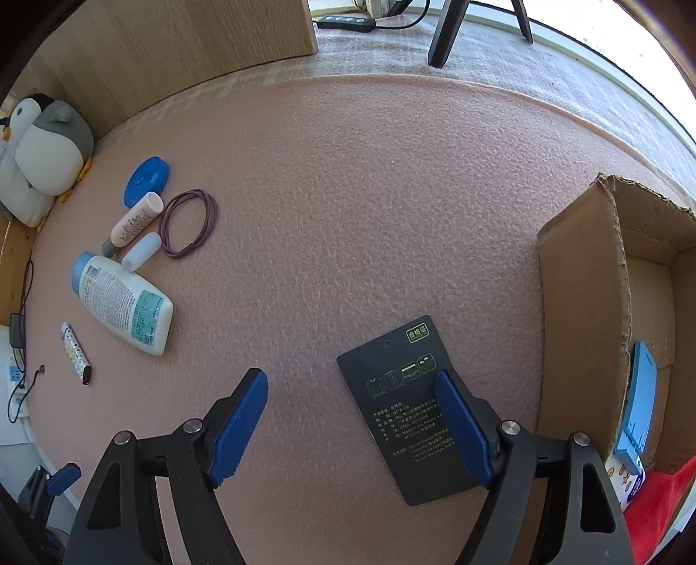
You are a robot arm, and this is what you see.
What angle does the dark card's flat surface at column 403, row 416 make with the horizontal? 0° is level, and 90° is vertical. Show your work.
Normal (right, down, forward): [-0.14, -0.19, -0.97]
Up: [-0.15, -0.21, -0.97]
Result: 1 deg.
